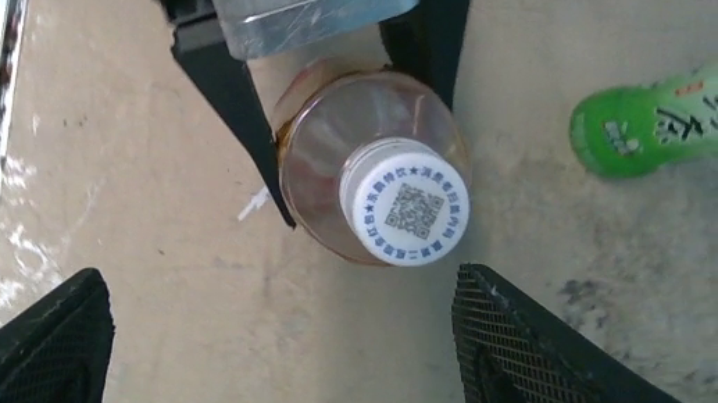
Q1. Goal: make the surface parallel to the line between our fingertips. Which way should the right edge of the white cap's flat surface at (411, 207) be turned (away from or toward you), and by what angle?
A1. turn it toward me by 1 degree

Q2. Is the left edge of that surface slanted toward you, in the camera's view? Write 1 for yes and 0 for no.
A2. 1

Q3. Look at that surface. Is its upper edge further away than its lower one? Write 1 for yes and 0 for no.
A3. 0

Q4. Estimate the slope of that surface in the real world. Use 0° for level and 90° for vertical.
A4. 24 degrees

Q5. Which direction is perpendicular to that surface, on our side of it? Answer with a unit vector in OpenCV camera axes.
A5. [0.16, 0.28, -0.95]

